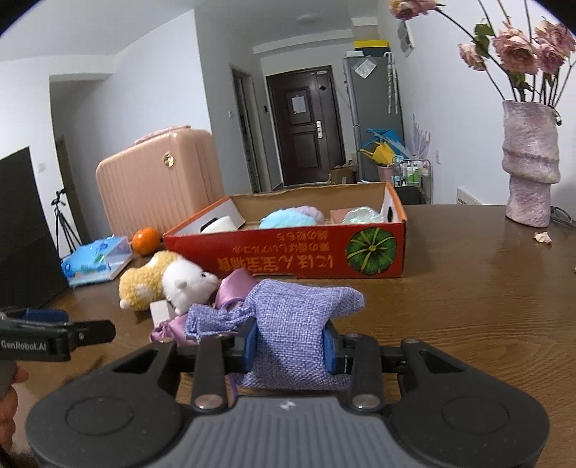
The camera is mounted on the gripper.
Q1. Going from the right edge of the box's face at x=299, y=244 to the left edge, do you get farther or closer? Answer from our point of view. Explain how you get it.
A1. Normal (right, down, forward): (-0.25, 0.42, -0.87)
Result: farther

